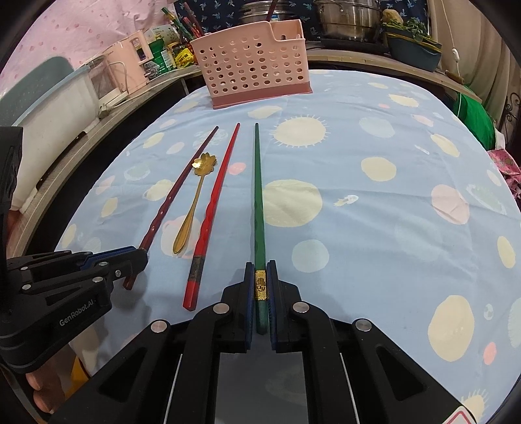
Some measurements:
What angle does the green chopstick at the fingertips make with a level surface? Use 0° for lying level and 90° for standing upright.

4°

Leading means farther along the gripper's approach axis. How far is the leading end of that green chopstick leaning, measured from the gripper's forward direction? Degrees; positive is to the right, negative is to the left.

-2

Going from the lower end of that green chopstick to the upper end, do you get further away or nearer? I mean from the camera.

further away

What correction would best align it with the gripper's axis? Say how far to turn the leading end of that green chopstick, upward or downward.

turn it down by 34°

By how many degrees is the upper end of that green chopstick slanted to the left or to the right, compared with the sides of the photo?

left by 2°

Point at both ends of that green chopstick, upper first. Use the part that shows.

(256, 123) and (262, 334)

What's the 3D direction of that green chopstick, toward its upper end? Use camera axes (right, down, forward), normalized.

x=-0.03, y=-0.73, z=0.69

